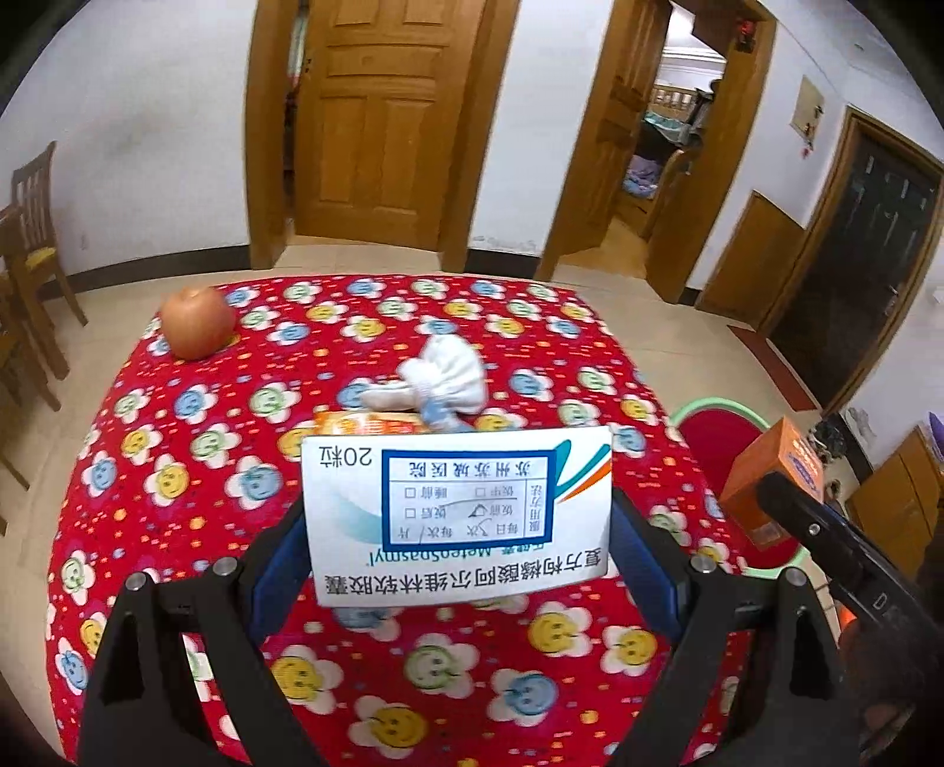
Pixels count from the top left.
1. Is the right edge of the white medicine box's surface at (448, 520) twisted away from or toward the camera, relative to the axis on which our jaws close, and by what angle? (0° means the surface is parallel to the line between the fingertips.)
Away from the camera by 11 deg
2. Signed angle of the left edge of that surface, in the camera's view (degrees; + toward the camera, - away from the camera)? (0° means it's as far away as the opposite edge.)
9
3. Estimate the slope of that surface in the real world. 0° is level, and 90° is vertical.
36 deg
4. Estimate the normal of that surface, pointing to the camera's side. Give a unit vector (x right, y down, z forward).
(0.22, -0.16, -0.96)
